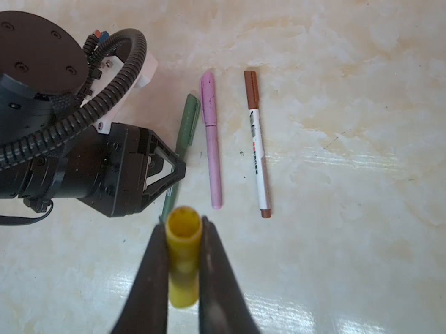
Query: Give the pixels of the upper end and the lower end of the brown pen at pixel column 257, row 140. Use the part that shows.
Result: column 249, row 70 and column 266, row 218
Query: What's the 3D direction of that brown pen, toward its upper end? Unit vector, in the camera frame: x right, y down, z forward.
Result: [-0.07, -1.00, -0.02]
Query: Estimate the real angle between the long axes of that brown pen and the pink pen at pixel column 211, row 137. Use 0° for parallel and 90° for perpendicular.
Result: 1 deg
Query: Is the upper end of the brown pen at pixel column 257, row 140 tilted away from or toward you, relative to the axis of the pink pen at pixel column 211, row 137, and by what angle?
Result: away by 1 deg
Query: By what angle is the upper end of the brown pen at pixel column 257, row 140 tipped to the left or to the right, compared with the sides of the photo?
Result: left by 6 deg
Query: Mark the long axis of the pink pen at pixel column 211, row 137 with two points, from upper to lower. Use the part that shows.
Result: column 206, row 71 and column 217, row 209
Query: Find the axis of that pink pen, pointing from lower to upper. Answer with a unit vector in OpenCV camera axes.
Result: [-0.07, -1.00, -0.03]
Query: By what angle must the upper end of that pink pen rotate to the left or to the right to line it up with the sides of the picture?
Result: turn it right by 5 deg
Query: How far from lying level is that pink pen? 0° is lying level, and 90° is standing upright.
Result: 2 deg
